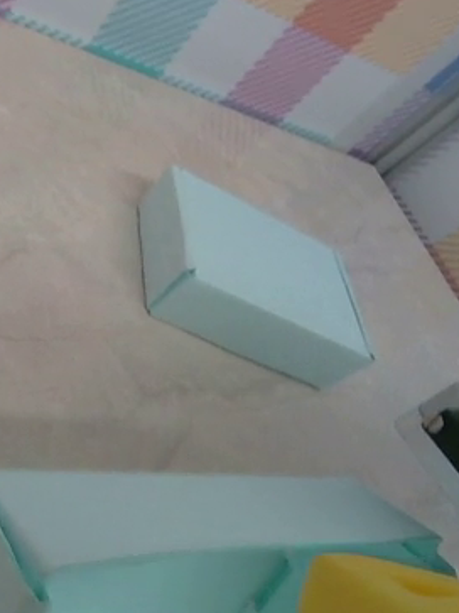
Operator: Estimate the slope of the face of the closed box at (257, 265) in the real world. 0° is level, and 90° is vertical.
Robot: 1 degree
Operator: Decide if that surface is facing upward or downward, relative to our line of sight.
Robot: up
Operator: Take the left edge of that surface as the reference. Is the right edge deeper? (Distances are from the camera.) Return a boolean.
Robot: true
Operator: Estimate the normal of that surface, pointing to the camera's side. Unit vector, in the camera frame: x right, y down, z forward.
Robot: (0.67, -0.54, -0.51)
